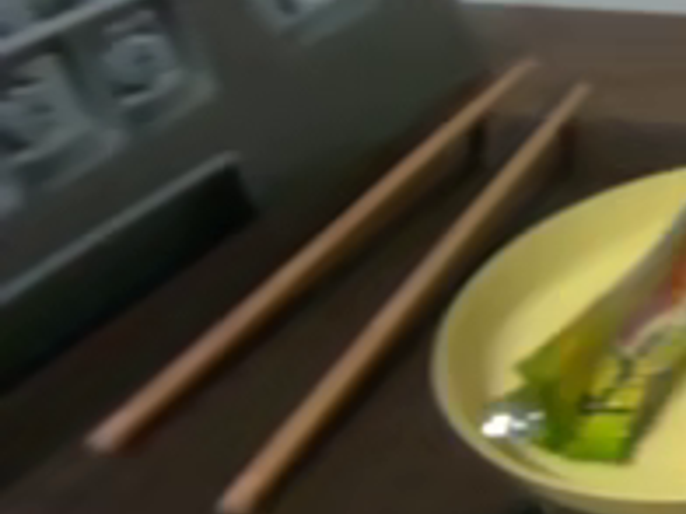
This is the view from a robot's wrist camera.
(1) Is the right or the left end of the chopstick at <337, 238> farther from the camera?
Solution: the right end
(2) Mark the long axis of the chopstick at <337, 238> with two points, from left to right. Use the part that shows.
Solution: <100, 452> and <532, 60>
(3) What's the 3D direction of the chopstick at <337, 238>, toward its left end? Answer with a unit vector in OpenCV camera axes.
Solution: (-0.52, 0.58, -0.63)
